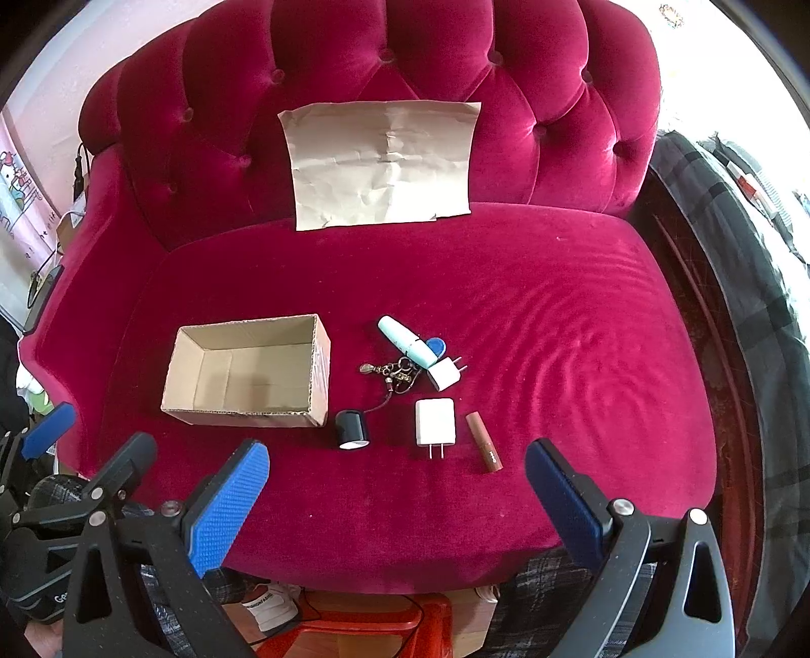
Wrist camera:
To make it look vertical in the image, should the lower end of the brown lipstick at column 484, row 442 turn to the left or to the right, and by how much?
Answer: turn it left by 24°
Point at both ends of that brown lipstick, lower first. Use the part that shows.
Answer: column 496, row 471 and column 470, row 412
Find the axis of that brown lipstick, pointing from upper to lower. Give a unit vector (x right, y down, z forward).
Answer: [0.35, 0.79, -0.50]
